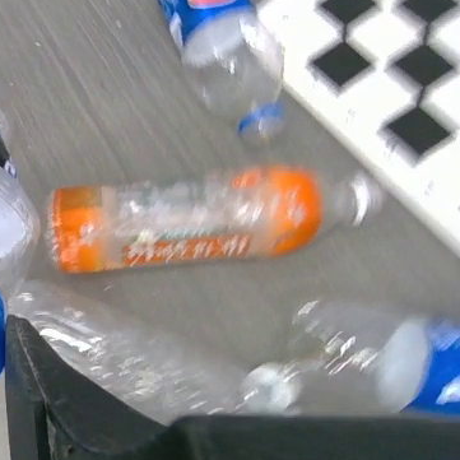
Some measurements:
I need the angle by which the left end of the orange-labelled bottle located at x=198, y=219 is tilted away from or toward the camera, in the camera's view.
9 degrees toward the camera.
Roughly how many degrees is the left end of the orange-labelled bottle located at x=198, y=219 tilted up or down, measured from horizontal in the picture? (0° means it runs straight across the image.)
7 degrees down.
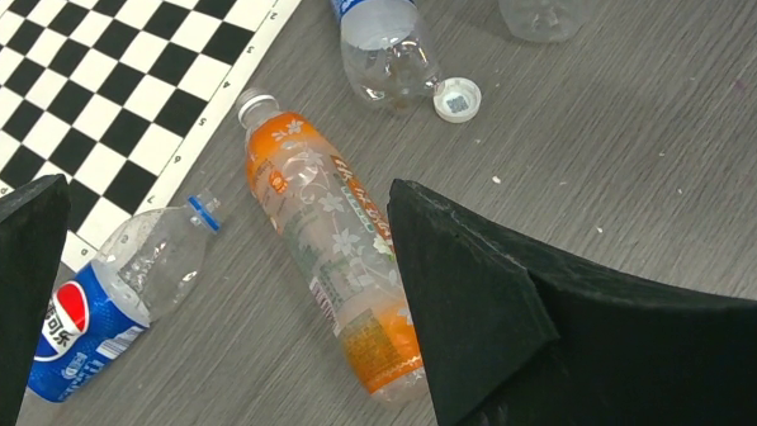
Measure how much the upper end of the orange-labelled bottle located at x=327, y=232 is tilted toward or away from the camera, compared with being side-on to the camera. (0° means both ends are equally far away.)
23 degrees away from the camera.
